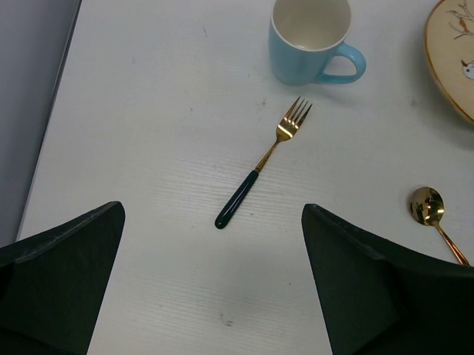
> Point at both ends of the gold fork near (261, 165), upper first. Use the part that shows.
(307, 100) and (217, 227)
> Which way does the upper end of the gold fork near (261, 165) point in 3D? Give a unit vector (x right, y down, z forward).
x=0.58, y=-0.80, z=0.15
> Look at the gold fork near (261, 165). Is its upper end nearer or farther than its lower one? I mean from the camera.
Farther.
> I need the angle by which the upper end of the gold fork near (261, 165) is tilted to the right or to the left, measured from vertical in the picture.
35 deg to the right.
